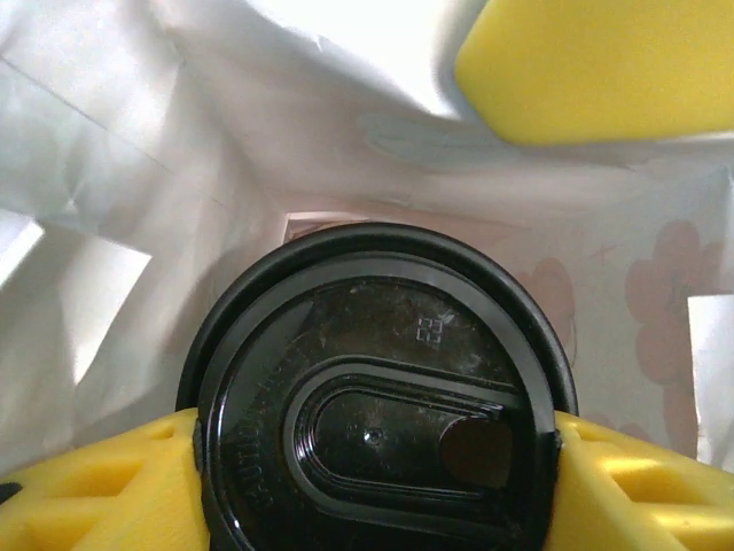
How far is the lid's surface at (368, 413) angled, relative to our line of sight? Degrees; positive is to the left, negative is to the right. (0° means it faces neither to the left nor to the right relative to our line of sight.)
-1

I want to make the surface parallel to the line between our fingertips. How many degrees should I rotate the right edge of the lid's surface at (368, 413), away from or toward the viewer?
Turn it toward the viewer by 2 deg

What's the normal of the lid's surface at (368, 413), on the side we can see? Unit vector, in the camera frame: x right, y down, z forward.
(0.02, -0.17, -0.98)

